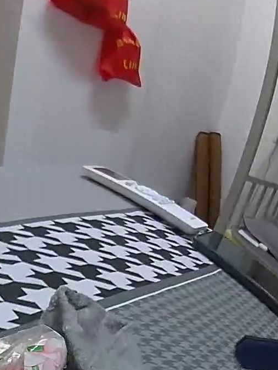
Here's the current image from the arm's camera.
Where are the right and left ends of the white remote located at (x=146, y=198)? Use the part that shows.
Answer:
(x=206, y=234) and (x=83, y=166)
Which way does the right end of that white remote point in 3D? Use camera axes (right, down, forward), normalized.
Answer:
(0.78, 0.39, -0.49)
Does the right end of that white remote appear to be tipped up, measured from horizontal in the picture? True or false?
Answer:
False.
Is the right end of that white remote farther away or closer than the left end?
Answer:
Closer.
